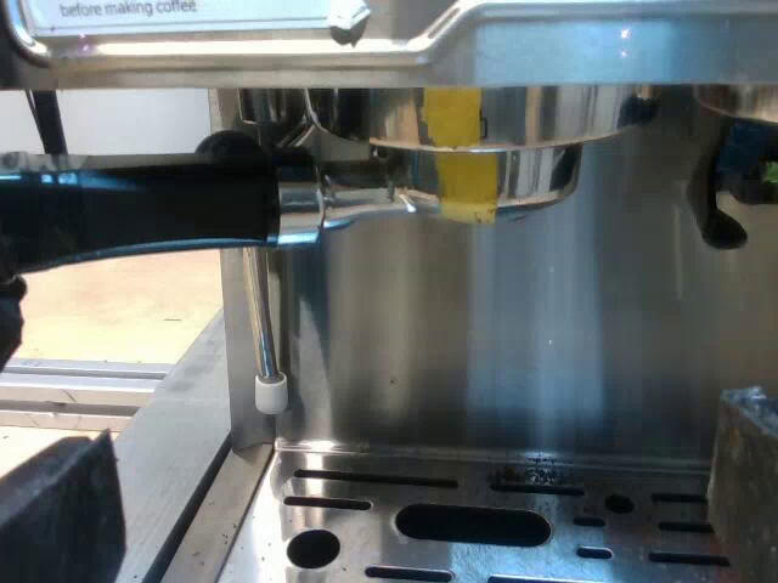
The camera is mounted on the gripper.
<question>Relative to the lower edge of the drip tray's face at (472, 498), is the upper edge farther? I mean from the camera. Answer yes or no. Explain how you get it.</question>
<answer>Normal (right, down, forward): [-0.03, -0.90, -0.43]
Result: yes</answer>
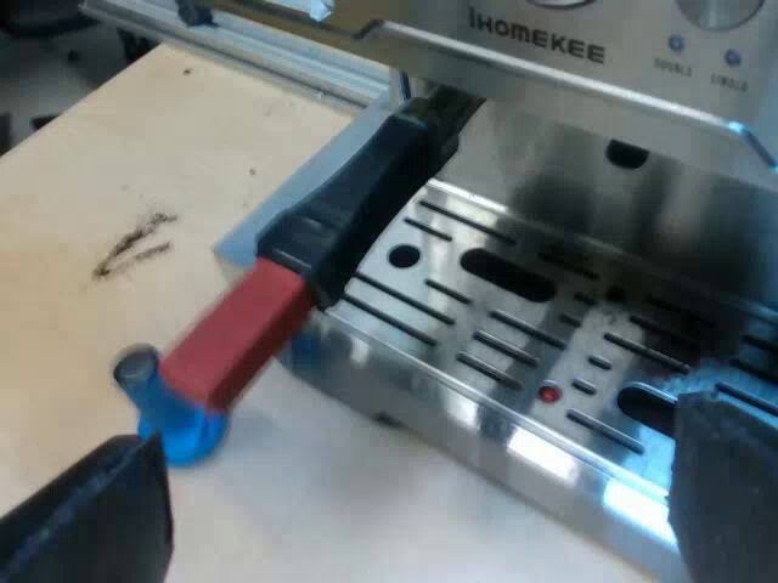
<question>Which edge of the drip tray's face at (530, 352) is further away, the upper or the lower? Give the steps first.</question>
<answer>Normal (right, down, forward): [-0.15, -0.62, -0.77]
Result: upper</answer>
